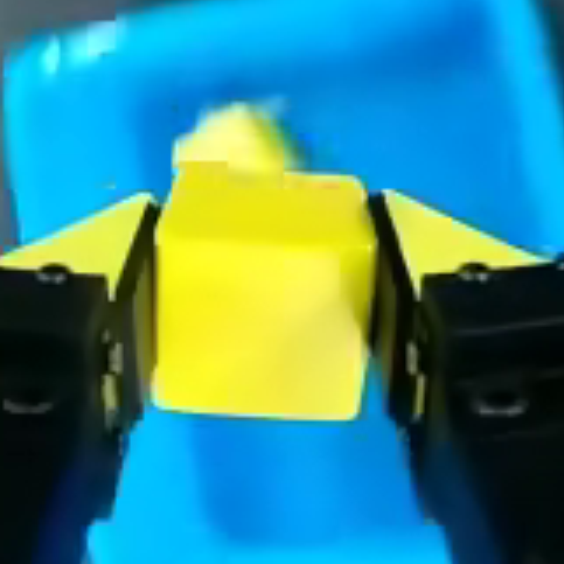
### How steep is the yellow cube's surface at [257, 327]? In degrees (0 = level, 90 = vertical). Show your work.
Normal (right, down, forward): x=-0.04, y=0.45, z=-0.89
Up: x=-0.30, y=0.17, z=-0.94
Result: 23°

